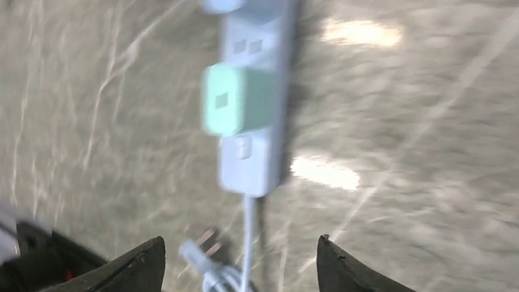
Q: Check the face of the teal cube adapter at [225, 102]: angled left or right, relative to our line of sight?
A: Left
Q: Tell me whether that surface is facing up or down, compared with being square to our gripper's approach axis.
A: Up
